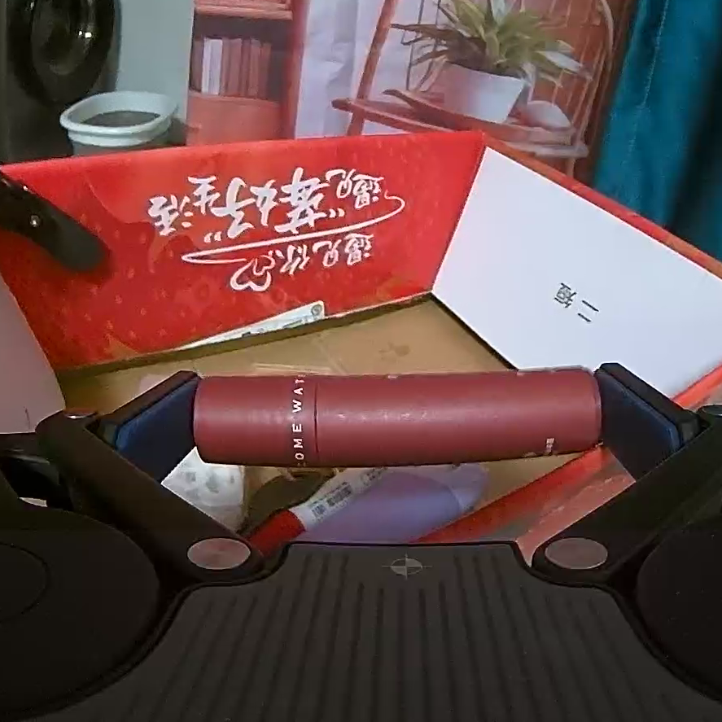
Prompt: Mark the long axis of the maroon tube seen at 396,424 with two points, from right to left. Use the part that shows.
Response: 600,410 and 193,423

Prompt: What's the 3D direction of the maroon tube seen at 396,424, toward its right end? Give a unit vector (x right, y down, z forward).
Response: [1.00, -0.02, 0.04]

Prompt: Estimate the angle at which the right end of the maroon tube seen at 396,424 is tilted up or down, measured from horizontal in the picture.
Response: up by 2°

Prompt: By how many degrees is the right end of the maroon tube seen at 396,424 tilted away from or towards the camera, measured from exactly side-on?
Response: away from the camera by 6°

